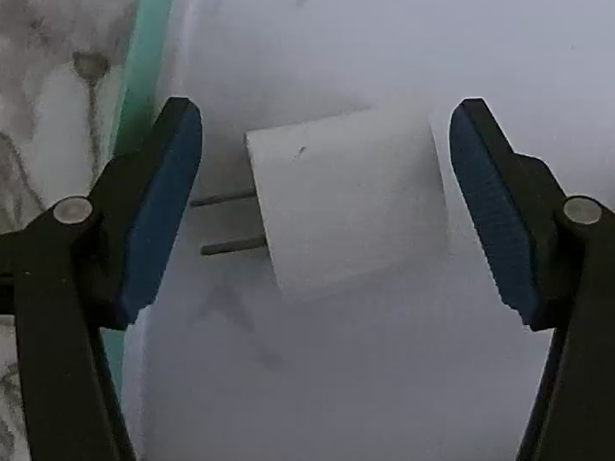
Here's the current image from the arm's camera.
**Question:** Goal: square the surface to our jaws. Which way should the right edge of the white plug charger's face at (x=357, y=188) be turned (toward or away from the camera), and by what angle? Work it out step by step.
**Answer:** Normal (right, down, forward): x=0.32, y=0.04, z=-0.95
Line between the fingertips: x=1.00, y=0.01, z=-0.01
Result: turn it toward the camera by 19 deg

